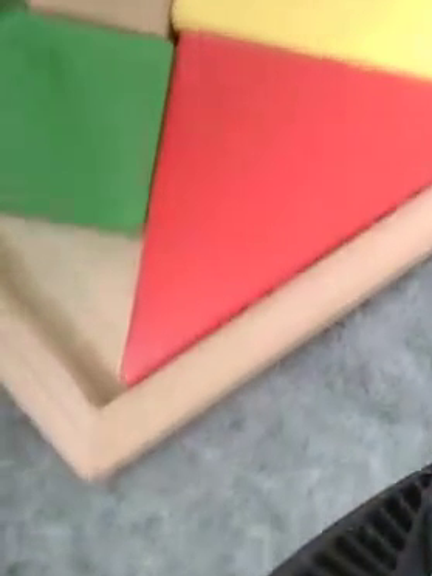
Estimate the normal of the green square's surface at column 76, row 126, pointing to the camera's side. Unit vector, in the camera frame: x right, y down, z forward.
(-0.21, -0.11, -0.97)
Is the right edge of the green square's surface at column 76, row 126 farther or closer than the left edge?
Closer
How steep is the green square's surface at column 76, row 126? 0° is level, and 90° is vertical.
3°
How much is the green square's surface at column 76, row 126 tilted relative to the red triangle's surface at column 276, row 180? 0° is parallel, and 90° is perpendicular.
2°
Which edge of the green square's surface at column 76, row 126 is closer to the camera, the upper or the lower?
Lower
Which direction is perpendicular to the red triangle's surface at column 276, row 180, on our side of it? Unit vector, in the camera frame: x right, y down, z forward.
(-0.23, -0.14, -0.96)
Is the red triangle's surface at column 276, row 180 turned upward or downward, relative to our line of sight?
Up
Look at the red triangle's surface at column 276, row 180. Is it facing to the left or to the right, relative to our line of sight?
Left
